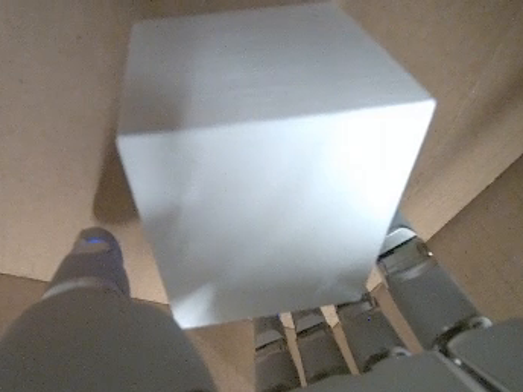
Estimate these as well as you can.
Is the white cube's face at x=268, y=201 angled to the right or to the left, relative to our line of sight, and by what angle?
right by 13 degrees

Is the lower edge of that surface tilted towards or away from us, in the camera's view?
away

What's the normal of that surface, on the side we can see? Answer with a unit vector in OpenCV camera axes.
[0.16, 0.56, -0.81]

